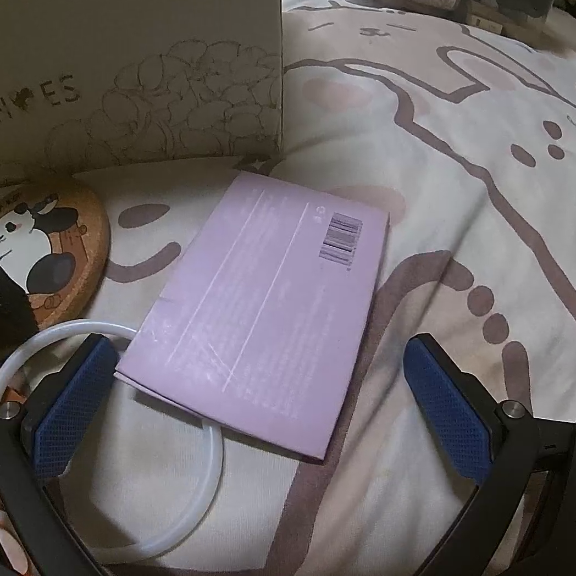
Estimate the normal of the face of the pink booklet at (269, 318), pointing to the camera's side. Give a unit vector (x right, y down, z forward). [0.08, -0.51, -0.85]
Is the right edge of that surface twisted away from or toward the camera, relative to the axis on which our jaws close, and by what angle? 1° away.
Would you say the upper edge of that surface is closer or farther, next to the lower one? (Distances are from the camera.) Farther.
